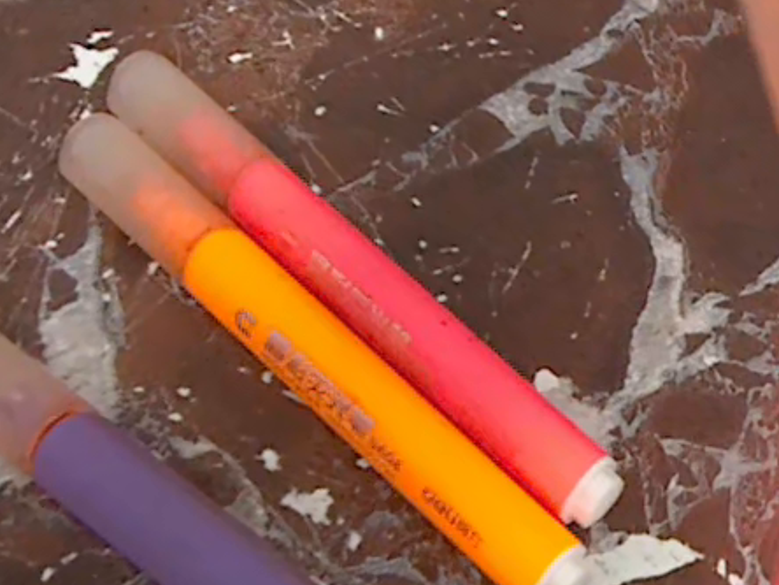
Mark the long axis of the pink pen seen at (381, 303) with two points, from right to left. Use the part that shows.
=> (607, 510) and (120, 64)
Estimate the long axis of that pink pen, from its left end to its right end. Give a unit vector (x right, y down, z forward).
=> x=0.67, y=0.61, z=-0.42
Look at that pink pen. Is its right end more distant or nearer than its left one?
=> Nearer
